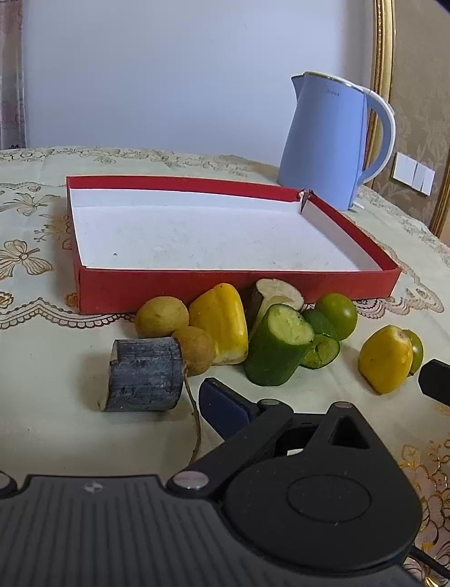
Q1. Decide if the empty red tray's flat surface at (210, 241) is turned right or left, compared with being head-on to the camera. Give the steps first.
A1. Normal (right, down, forward): [0.27, -0.79, -0.56]
Result: Right

